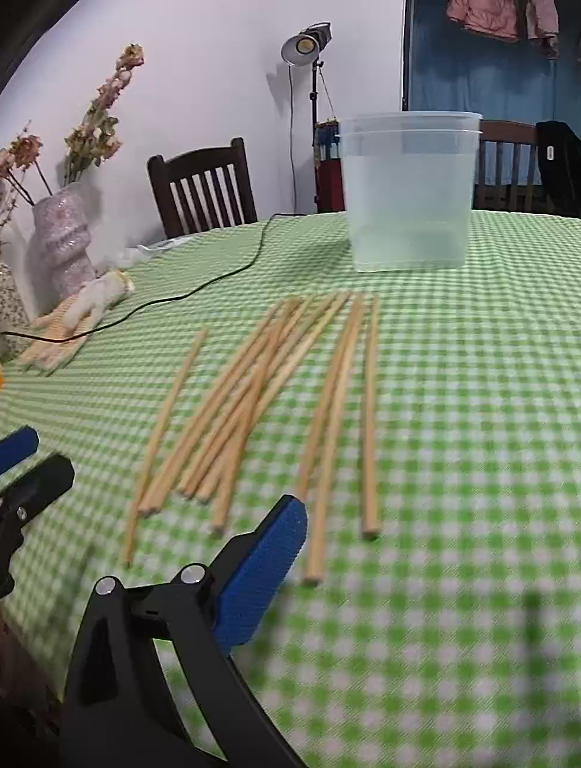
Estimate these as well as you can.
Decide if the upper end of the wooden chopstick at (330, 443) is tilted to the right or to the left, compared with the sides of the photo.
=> to the right
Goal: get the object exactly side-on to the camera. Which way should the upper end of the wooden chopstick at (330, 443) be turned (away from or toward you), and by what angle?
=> turn it 49 deg toward me
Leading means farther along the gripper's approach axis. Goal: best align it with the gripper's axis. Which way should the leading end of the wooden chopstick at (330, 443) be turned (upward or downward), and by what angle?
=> turn it 25 deg downward
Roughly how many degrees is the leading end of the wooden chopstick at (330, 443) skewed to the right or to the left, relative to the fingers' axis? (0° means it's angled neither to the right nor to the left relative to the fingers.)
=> 6 deg to the left
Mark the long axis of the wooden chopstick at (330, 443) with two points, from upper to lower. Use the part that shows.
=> (360, 303) and (312, 583)
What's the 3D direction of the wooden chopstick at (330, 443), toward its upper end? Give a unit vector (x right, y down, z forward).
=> x=0.24, y=-0.63, z=0.74
